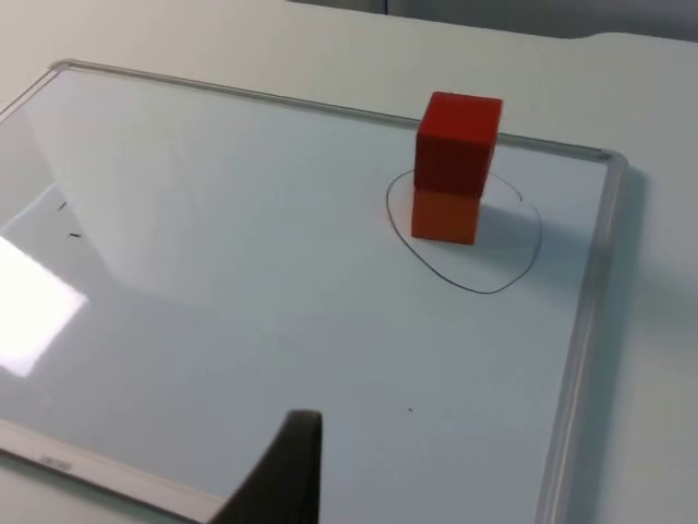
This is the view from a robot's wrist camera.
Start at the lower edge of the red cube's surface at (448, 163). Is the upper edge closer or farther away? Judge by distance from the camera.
Closer.
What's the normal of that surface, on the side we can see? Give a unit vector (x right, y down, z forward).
[-0.24, 0.73, -0.64]
